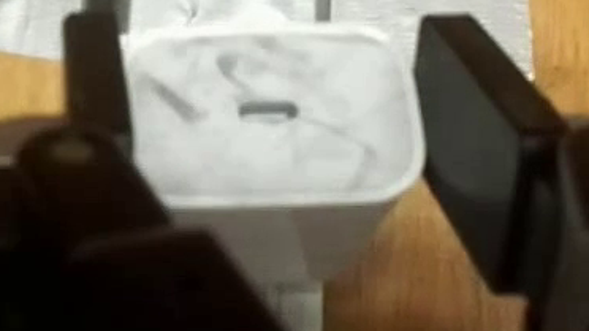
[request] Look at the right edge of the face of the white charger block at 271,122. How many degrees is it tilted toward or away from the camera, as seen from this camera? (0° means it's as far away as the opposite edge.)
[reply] 5° away
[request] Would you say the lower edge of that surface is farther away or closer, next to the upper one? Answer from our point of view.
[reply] closer
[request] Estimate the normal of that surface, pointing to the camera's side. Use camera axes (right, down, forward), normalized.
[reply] x=0.10, y=-0.33, z=-0.94
